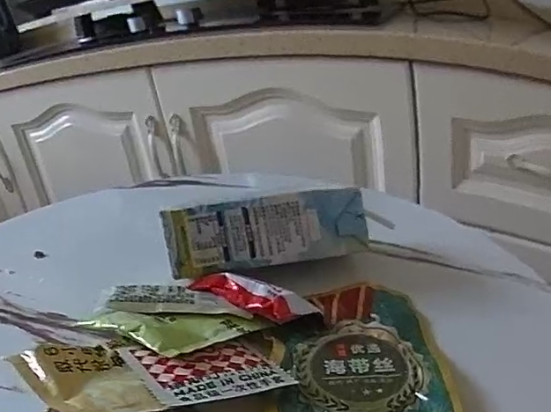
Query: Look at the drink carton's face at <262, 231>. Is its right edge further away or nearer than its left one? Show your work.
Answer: Normal (right, down, forward): (0.20, -0.01, -0.98)
Result: Further away
